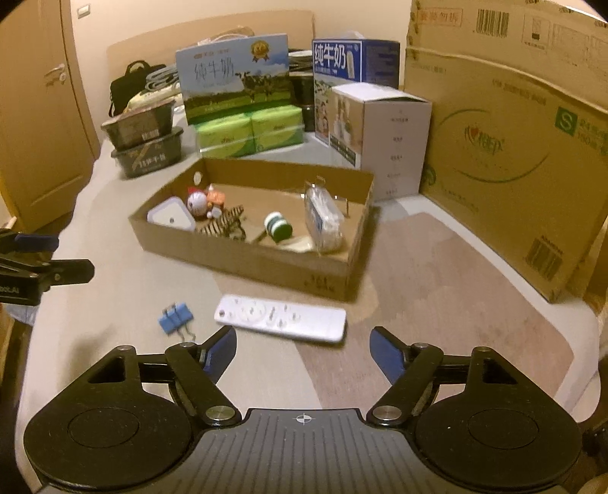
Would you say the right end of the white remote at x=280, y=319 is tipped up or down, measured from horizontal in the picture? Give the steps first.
Ends: right x=346, y=327; left x=215, y=308
Result: Down
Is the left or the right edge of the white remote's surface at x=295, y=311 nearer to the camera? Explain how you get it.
Normal (right, down, forward): (-0.12, -0.70, -0.70)
Result: The right edge
